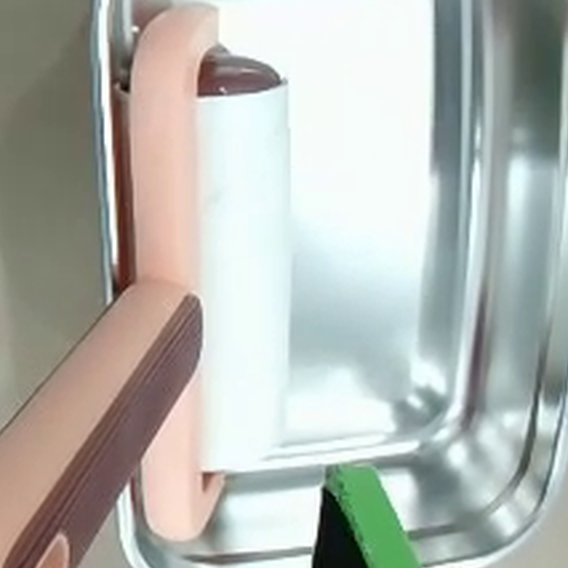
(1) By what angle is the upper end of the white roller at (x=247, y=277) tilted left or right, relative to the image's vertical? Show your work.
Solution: Ends: upper (x=249, y=83); lower (x=238, y=471)
Result: right by 2 degrees
